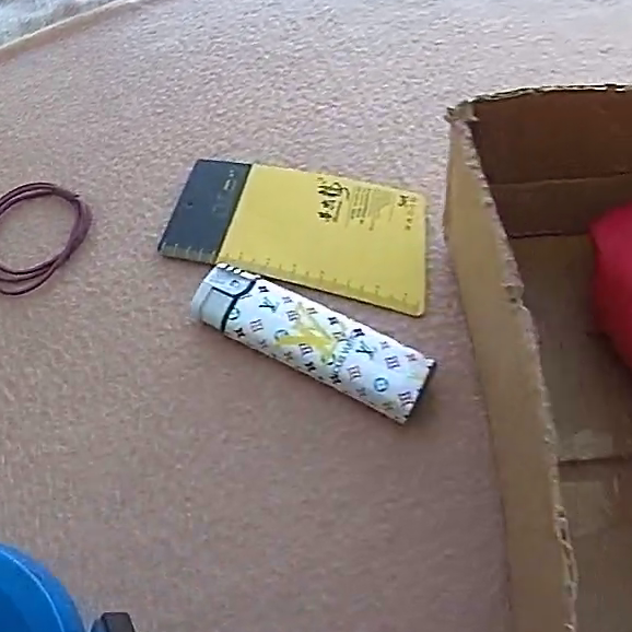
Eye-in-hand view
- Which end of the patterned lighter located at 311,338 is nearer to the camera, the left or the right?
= the right end
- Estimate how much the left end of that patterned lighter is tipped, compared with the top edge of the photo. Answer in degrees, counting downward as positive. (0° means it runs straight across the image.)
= -28
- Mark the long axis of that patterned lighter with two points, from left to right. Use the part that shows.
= 199,283 and 418,398
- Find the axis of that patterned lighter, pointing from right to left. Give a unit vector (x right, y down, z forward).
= [-0.86, -0.41, 0.29]
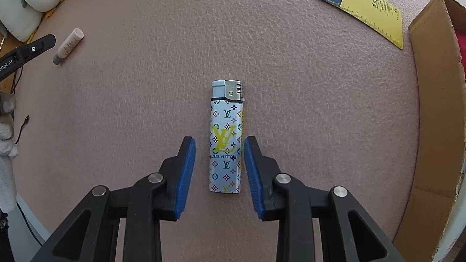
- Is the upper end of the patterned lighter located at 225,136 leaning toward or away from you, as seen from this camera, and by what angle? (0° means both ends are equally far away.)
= 5 degrees toward me
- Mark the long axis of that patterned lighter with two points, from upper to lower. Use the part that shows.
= 228,79 and 223,193
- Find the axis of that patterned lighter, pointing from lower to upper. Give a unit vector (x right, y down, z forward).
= [0.04, -1.00, -0.05]
